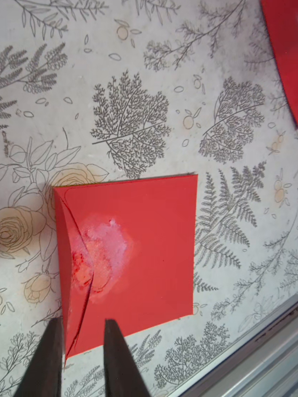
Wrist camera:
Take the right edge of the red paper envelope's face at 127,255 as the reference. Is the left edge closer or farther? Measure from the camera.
Closer.

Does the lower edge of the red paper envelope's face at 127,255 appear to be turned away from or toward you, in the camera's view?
Away from me.

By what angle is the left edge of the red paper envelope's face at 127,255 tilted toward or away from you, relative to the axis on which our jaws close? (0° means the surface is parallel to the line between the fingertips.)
21 deg toward me.

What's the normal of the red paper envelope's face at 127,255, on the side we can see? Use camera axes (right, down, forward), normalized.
x=0.58, y=0.15, z=-0.80

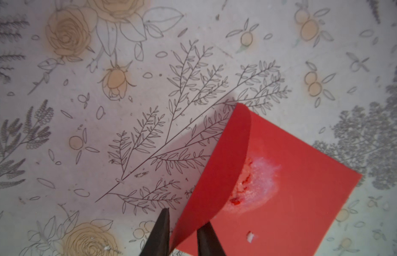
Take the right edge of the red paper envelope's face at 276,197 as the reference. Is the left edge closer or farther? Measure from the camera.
Closer.

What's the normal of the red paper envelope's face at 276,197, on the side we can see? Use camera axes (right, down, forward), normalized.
x=0.12, y=0.10, z=-0.99

